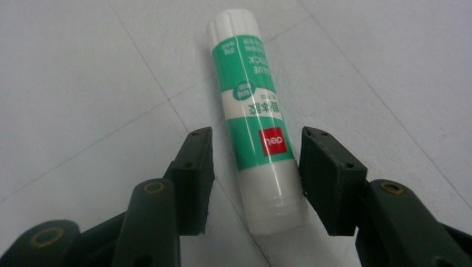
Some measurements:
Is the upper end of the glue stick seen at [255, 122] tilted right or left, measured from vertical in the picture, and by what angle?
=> Left by 13°.
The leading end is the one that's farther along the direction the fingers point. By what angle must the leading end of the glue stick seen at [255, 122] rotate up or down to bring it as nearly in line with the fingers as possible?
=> Turn it down by 63°.
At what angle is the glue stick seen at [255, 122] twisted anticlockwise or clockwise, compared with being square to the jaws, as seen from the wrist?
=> Anticlockwise by 14°.
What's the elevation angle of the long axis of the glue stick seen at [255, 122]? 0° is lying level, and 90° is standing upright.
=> 3°.
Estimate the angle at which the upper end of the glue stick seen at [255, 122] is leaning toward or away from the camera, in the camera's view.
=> Away from the camera by 12°.
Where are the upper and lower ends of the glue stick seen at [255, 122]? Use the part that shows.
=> [228, 10] and [281, 231]
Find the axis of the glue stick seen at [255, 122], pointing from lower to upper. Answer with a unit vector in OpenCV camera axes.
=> x=-0.22, y=-0.97, z=0.14
